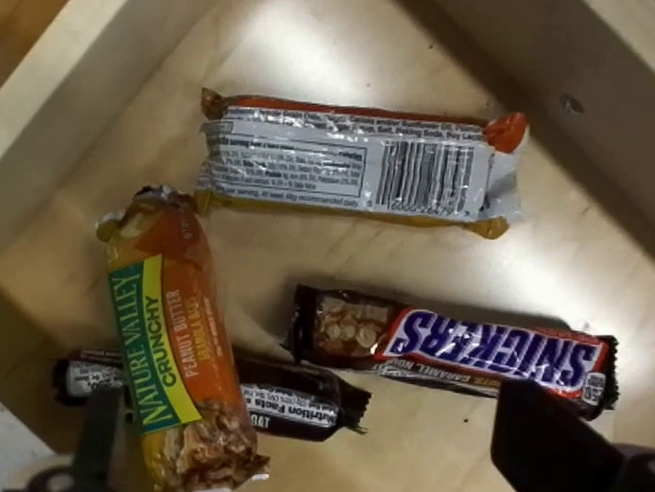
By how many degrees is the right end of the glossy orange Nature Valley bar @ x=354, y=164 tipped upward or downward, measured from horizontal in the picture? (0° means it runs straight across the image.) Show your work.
Ends: right x=528, y=181; left x=196, y=148
Result: Downward by 6°.
